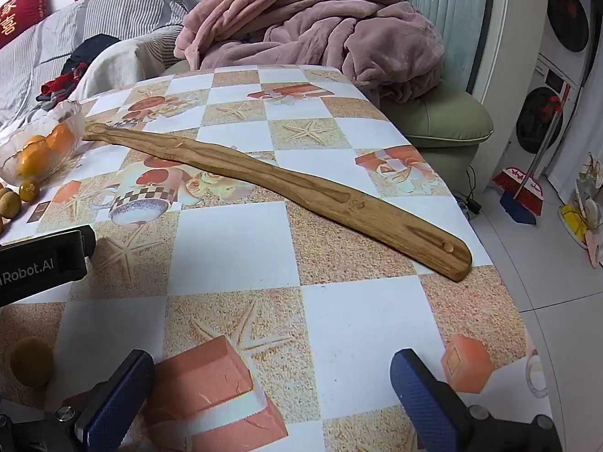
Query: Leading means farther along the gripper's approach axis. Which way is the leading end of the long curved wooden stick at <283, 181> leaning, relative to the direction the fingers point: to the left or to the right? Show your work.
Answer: Ends: left <85, 129>; right <471, 266>
Axis, right to left (right, down, forward): [-0.88, -0.38, 0.30]
Fingers: [-0.11, -0.09, 0.99]
Result: To the left.
